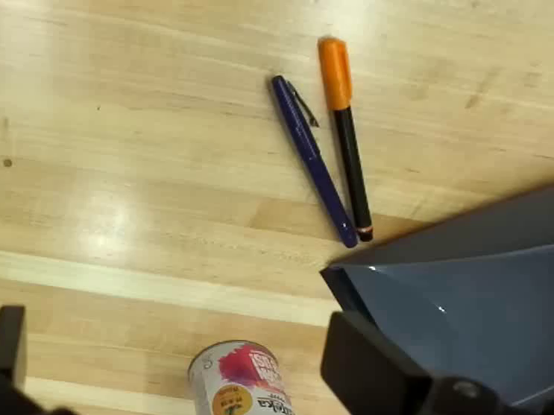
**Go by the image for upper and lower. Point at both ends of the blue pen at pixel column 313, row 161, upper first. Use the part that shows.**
column 275, row 76 and column 352, row 247

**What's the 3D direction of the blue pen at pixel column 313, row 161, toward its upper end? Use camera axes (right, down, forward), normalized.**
[-0.38, -0.77, -0.51]

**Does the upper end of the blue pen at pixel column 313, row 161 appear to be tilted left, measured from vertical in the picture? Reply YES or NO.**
YES

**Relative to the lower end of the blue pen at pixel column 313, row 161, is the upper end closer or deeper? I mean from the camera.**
Closer

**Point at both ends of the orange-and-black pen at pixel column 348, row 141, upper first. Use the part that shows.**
column 329, row 36 and column 366, row 241

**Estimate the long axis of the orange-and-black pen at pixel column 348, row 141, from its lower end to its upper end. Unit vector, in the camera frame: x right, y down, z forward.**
[-0.23, -0.83, -0.51]

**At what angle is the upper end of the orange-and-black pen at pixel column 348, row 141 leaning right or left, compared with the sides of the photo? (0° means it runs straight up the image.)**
10 degrees left

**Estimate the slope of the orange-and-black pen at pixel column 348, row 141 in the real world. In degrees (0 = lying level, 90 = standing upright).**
1 degree

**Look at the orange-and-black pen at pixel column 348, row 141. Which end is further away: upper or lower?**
The lower end

